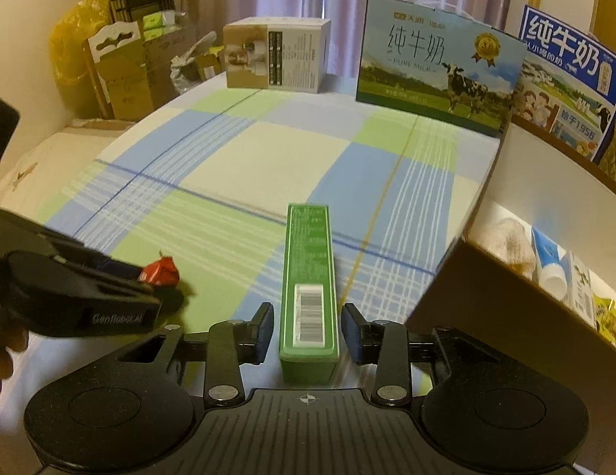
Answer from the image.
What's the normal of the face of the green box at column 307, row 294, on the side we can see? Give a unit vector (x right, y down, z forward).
[-0.01, -0.73, -0.69]
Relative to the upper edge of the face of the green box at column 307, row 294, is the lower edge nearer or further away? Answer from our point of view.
nearer
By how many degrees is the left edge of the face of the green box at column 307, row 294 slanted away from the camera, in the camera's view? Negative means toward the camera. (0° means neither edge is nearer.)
0
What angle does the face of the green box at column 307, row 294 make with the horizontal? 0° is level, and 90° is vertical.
7 degrees
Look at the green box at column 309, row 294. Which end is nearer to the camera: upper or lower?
the lower end
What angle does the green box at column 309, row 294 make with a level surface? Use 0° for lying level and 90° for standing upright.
6 degrees
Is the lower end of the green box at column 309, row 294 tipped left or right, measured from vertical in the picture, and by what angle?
0 degrees
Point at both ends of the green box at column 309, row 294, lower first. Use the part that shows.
column 309, row 384 and column 309, row 204
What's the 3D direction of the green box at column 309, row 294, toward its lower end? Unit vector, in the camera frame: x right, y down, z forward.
[0.00, 0.69, -0.73]
